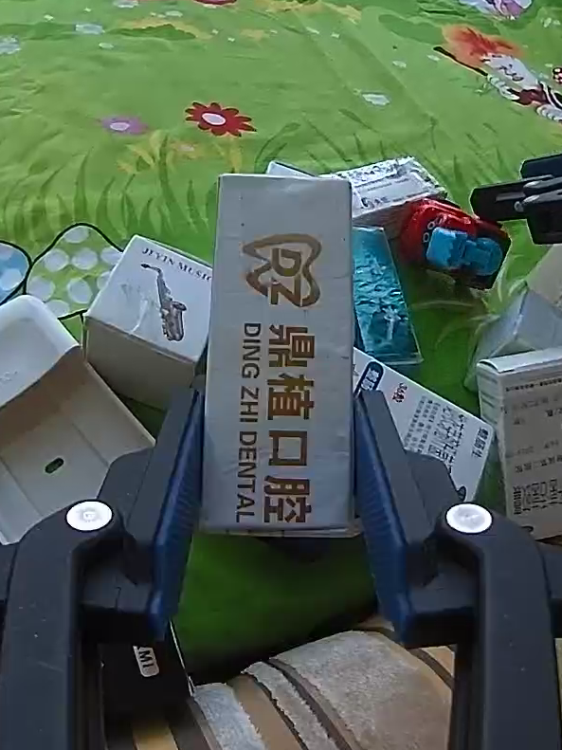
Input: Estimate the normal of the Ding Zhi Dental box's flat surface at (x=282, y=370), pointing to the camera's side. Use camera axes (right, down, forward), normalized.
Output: (0.02, -0.16, -0.99)
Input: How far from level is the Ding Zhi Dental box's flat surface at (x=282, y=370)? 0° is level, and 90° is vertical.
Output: 25 degrees
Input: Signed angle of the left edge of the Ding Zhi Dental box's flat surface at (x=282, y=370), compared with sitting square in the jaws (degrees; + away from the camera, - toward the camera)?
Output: 0
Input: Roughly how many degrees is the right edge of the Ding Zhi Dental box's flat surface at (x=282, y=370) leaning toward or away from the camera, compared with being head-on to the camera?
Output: 1 degree away from the camera
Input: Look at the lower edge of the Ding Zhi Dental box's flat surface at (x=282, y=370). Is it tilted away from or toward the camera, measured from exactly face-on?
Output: toward the camera
